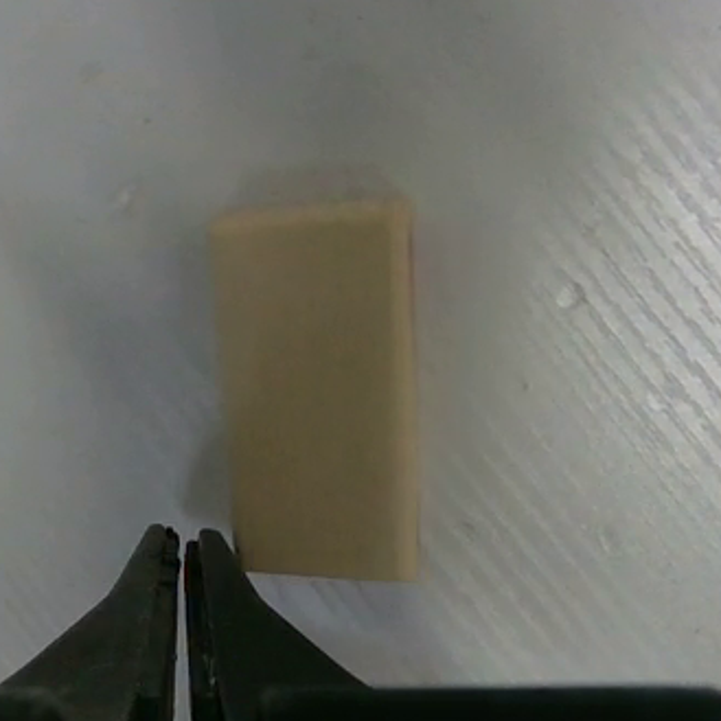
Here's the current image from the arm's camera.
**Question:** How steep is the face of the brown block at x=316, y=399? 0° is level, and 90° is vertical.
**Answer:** 4°

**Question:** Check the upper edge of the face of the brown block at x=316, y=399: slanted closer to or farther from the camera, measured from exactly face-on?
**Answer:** closer to the camera

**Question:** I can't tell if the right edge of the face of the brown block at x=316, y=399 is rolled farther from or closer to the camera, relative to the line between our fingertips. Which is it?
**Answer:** closer to the camera

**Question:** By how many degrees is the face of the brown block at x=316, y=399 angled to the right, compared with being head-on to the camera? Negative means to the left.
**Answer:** -15

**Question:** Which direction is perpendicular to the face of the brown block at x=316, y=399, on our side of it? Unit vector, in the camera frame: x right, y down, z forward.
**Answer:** x=-0.20, y=0.24, z=-0.95

